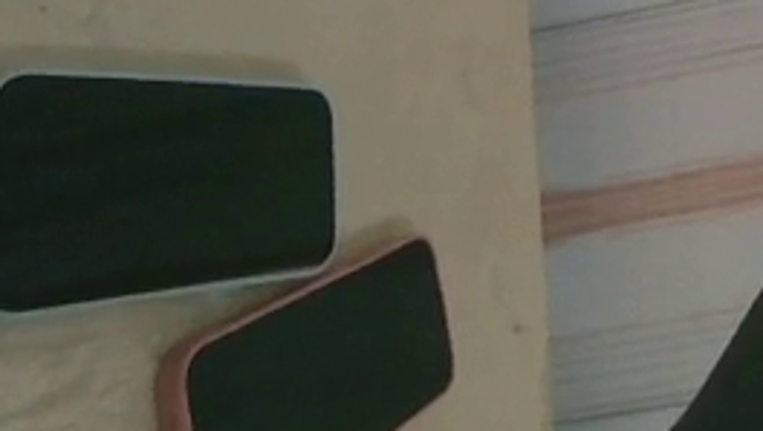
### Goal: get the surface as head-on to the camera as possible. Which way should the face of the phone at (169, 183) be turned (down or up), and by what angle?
Turn it down by 8 deg.

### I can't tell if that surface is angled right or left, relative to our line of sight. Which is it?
Right.

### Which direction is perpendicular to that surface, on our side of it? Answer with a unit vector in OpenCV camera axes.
x=0.80, y=-0.09, z=-0.59

